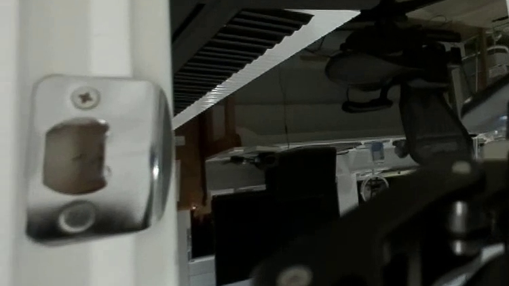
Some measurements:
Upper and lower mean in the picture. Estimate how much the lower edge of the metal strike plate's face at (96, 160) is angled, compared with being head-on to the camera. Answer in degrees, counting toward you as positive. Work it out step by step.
Normal (right, down, forward): x=0.36, y=-0.11, z=-0.93
Result: 5
